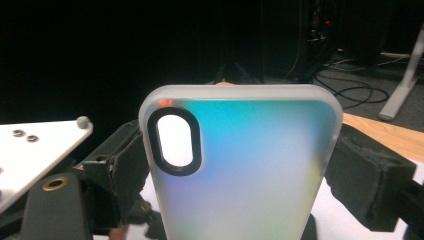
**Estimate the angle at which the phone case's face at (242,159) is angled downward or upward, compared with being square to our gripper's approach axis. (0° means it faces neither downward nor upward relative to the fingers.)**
10 deg downward.

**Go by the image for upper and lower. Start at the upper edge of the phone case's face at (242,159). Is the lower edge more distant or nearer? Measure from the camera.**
More distant.

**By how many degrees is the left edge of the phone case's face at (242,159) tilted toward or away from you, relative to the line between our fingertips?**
2 deg away from me.

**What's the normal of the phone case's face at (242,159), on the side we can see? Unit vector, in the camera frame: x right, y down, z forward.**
[-0.03, 0.46, -0.89]

